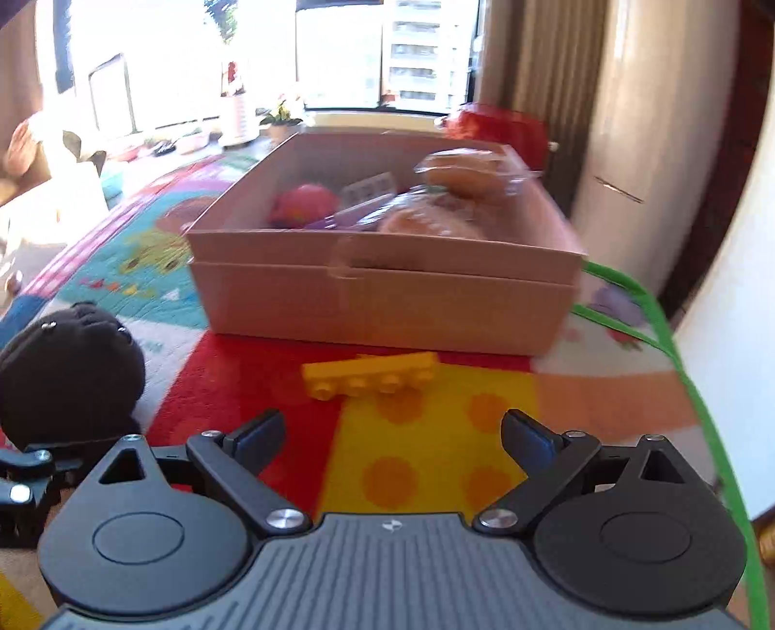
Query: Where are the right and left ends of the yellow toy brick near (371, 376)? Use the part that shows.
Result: (440, 367) and (302, 384)
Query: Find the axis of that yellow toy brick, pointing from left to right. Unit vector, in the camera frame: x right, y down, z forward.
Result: (0.99, -0.10, 0.12)
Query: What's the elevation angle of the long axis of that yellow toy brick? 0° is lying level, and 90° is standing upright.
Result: 0°
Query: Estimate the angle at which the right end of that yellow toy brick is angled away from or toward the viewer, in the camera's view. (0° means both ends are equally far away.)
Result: away by 3°
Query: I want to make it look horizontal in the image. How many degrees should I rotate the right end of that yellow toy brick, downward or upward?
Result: turn it down by 7°
